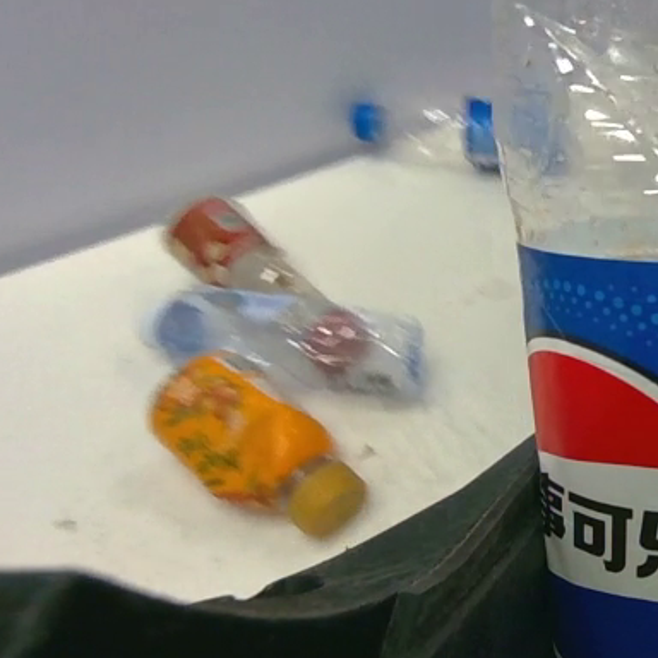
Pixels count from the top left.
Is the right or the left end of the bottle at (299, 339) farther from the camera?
Left.
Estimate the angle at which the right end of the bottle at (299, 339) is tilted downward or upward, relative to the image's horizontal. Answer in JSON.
{"direction": "down", "degrees": 12}
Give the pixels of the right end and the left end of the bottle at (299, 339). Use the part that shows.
(426, 367) and (151, 307)
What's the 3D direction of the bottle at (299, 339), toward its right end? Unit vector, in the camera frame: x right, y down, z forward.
[0.90, 0.21, -0.38]
